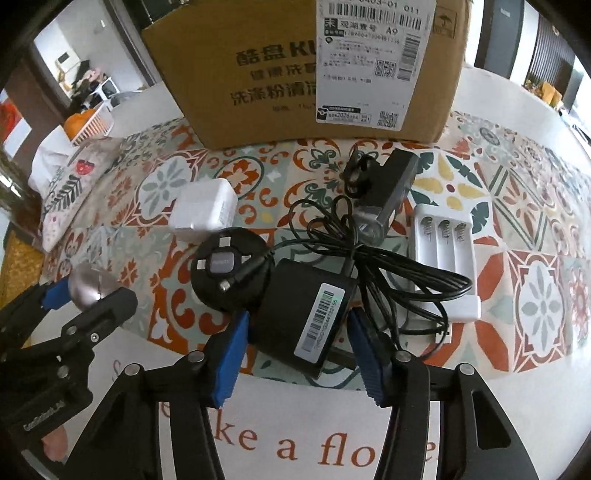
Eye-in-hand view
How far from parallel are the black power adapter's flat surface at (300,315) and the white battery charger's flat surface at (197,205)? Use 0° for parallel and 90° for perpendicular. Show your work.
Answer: Normal (right, down, forward): (-0.31, -0.38, -0.87)
Other normal: (-0.15, -0.40, -0.91)
Result: 10 degrees
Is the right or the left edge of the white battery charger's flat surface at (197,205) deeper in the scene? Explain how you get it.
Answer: Normal (right, down, forward): (-0.15, -0.40, -0.91)
Result: left
